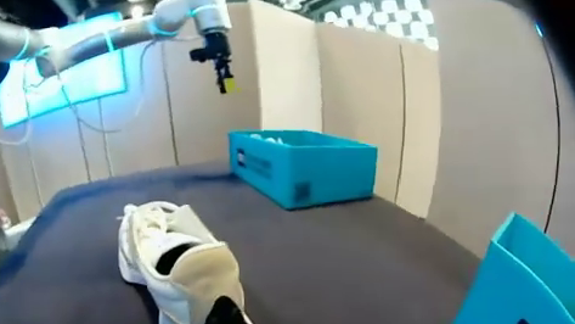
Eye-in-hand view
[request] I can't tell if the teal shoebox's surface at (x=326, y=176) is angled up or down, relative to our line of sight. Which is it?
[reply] Down.
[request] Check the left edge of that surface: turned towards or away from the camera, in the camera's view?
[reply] Towards the camera.
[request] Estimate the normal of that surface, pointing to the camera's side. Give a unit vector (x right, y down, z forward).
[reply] (0.54, 0.20, -0.82)
